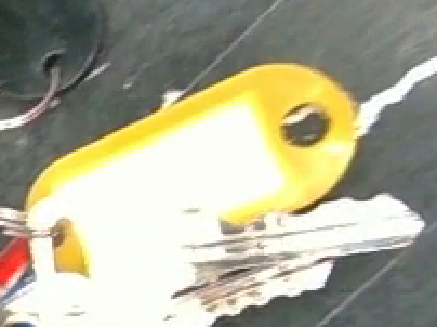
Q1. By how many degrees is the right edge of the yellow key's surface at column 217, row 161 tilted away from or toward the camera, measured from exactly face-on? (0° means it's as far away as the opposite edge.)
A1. 2° toward

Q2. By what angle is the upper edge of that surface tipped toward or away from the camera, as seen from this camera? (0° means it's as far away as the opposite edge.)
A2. 3° away

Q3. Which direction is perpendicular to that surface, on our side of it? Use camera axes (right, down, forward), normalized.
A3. (-0.03, -0.05, -1.00)

